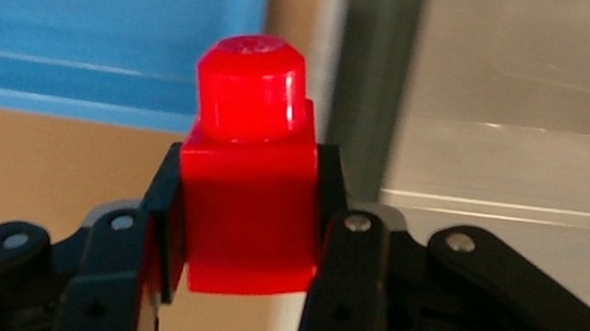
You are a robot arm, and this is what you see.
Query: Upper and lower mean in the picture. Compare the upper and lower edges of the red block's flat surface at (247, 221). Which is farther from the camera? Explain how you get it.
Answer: Normal (right, down, forward): (0.01, 0.32, -0.95)
Result: Lower
